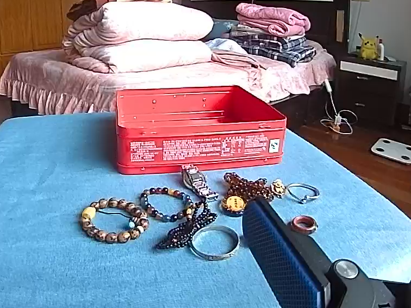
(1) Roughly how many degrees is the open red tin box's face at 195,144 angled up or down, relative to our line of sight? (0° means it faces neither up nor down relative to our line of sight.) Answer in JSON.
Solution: {"direction": "down", "degrees": 21}
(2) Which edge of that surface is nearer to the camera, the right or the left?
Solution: Left.
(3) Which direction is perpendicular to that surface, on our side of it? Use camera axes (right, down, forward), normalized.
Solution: x=0.25, y=0.38, z=-0.89
